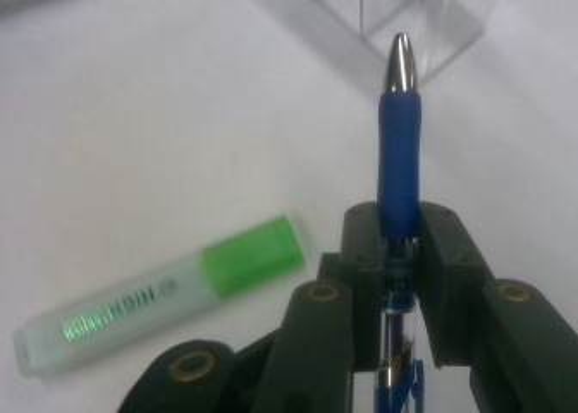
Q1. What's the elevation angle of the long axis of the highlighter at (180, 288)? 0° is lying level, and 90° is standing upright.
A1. 1°

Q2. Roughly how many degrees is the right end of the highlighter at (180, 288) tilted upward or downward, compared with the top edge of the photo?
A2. up by 24°

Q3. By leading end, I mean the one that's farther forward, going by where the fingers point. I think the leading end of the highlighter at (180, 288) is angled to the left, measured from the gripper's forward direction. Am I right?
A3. no

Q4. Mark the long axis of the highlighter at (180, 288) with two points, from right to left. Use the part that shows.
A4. (296, 237) and (16, 361)

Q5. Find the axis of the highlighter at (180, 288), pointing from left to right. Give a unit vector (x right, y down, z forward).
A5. (0.92, -0.40, -0.04)

